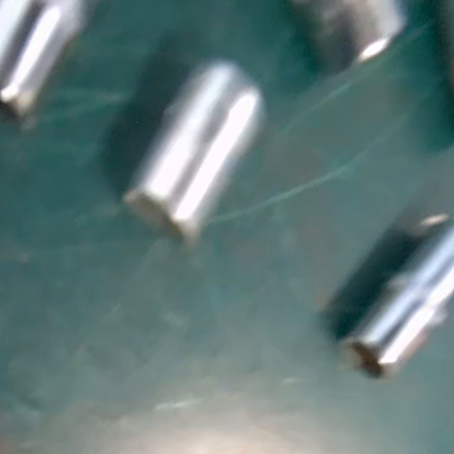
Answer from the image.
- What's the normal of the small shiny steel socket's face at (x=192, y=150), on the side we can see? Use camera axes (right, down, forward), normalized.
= [0.43, -0.04, -0.90]
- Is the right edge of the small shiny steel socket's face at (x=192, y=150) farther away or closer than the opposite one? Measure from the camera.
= farther away
